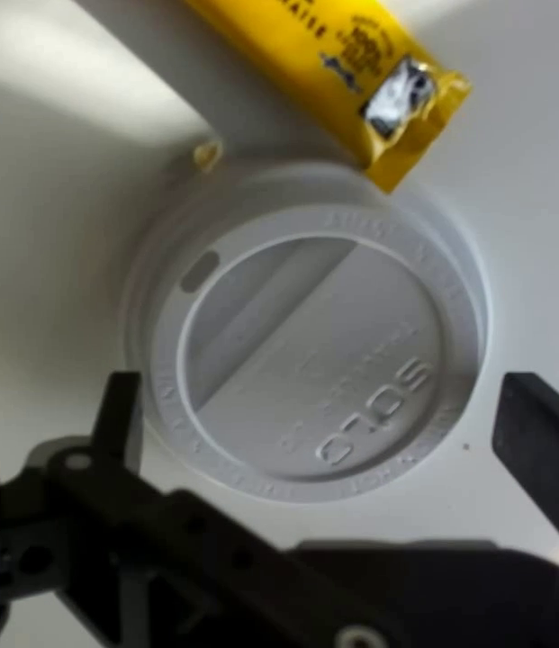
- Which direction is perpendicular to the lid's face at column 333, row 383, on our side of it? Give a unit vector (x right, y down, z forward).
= (0.14, 0.38, -0.91)
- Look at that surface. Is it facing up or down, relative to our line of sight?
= Down
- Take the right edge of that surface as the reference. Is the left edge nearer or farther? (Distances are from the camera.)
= Nearer
